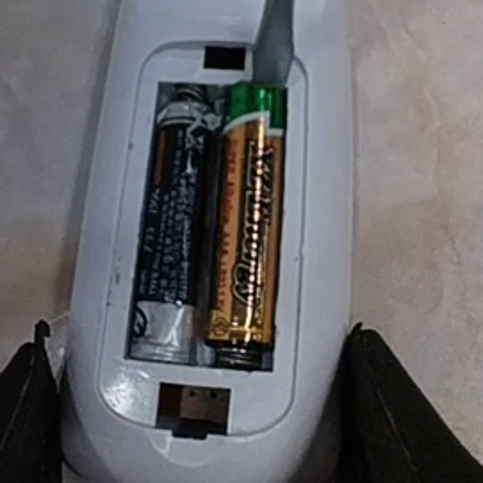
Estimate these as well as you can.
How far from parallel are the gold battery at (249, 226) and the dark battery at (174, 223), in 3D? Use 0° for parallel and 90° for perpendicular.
1 degree

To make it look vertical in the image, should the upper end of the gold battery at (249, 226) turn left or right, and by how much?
turn it 4 degrees left

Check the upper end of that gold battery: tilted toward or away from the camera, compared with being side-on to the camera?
away

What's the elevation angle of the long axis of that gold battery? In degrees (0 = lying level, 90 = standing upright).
1 degree

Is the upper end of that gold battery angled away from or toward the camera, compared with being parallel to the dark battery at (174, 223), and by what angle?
1 degree toward

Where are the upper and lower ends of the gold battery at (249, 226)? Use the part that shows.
(259, 85) and (237, 366)

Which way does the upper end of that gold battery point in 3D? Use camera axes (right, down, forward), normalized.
x=0.08, y=-0.98, z=0.19

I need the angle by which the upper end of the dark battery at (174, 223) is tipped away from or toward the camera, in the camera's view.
13 degrees away

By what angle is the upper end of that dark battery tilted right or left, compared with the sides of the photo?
5 degrees right

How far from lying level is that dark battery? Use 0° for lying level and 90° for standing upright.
0 degrees

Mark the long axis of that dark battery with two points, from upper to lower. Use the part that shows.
(187, 84) and (161, 362)

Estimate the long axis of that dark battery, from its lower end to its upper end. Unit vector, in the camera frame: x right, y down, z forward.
x=0.06, y=-0.98, z=0.20

